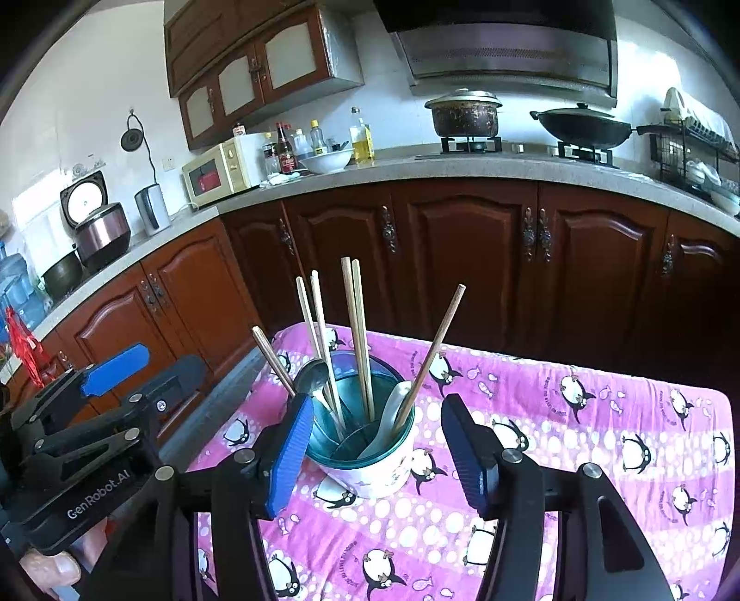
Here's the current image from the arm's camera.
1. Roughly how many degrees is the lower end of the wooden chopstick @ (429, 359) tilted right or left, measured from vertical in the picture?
25° left
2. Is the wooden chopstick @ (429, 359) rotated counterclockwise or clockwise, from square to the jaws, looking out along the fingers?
clockwise
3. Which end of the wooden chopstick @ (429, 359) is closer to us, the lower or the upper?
upper
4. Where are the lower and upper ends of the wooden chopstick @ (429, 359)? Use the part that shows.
(392, 433) and (462, 284)
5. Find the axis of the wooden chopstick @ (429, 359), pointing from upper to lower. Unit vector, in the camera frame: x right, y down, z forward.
x=-0.31, y=0.90, z=0.30
